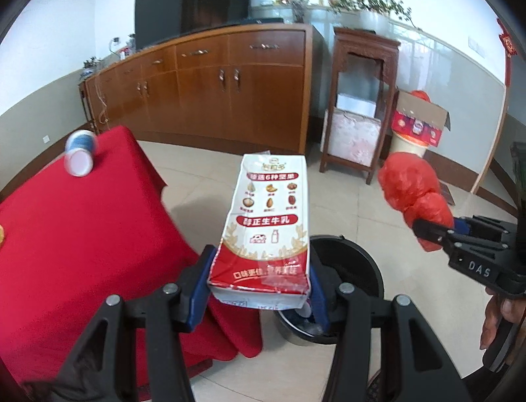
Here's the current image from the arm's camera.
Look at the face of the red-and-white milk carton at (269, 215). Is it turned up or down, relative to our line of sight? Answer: Up
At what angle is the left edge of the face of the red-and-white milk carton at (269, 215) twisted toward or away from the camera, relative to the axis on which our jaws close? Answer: Away from the camera by 9°
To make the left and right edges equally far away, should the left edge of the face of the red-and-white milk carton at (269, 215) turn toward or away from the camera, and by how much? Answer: Turn it toward the camera by 7°
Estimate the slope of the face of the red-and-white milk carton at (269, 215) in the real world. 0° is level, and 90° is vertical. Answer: 11°
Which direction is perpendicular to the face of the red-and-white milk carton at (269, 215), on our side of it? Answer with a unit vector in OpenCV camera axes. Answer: x=-0.12, y=-0.65, z=-0.75
